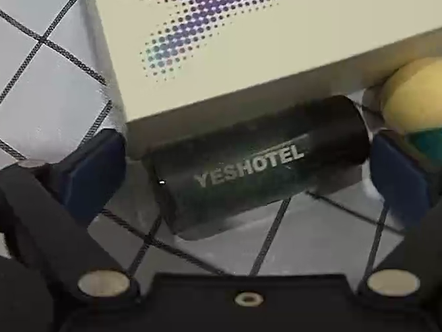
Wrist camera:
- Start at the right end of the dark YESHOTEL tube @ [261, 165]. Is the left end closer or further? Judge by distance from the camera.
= Closer.
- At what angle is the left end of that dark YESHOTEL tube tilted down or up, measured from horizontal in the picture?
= Down by 21°.
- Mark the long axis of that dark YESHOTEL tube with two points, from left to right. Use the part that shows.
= [155, 203] and [364, 123]
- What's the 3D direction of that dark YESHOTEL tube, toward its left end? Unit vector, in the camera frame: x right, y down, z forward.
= [-0.92, 0.34, -0.19]
